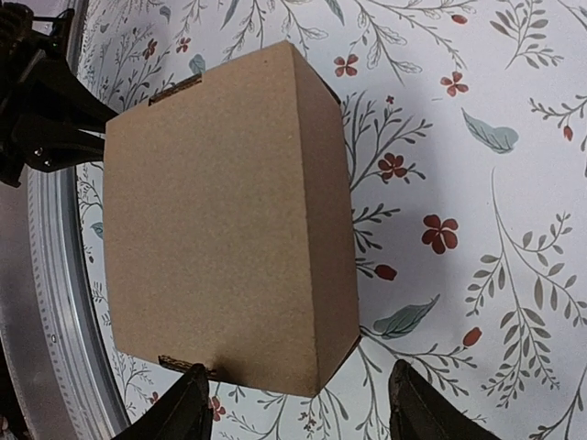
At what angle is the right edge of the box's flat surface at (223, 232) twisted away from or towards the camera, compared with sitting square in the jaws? 24 degrees towards the camera.
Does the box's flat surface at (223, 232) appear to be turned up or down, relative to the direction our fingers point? Up.
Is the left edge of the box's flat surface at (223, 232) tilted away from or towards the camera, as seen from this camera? Away from the camera.
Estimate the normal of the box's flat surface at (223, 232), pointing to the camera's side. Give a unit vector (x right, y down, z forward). (-0.42, -0.04, -0.91)
